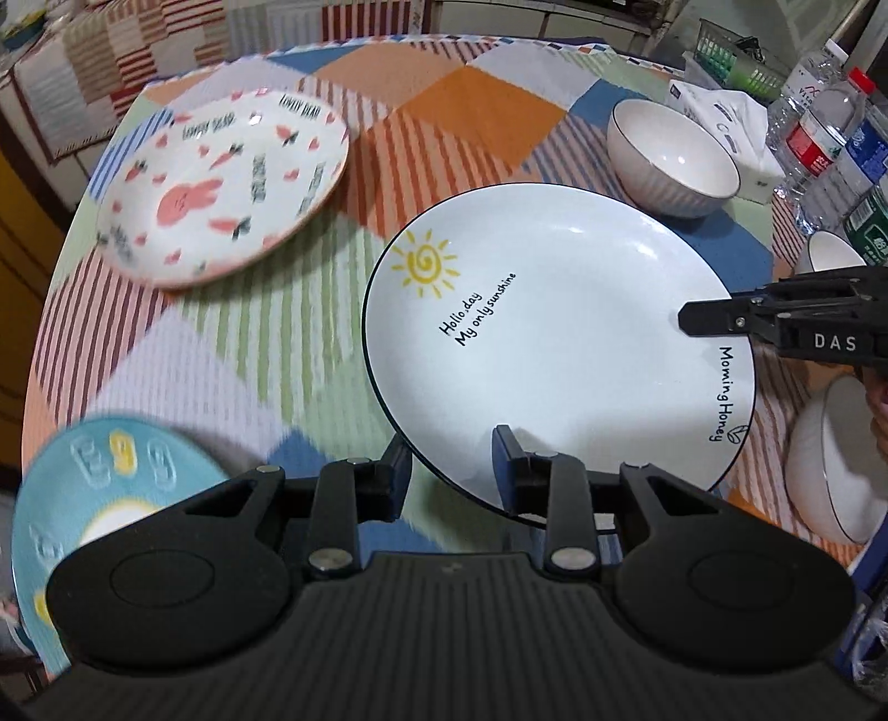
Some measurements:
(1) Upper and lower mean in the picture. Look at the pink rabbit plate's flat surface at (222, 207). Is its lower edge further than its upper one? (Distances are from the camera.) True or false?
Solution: False.
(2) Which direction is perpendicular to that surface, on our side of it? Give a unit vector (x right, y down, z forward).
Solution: [0.10, -0.38, -0.92]
